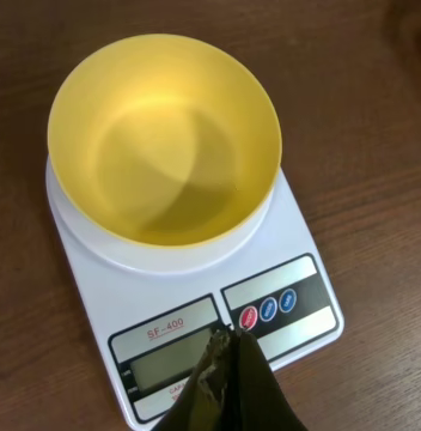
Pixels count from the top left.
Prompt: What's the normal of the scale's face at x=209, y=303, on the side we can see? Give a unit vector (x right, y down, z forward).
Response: (0.15, -0.16, -0.98)

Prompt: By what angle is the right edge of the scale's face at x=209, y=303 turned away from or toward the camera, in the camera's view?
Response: away by 9°

